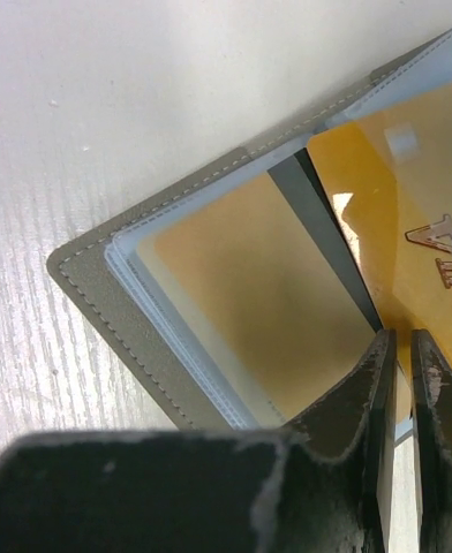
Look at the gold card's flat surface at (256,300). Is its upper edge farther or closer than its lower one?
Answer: Closer
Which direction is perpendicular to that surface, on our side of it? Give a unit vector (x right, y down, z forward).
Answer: (0.01, 0.13, -0.99)
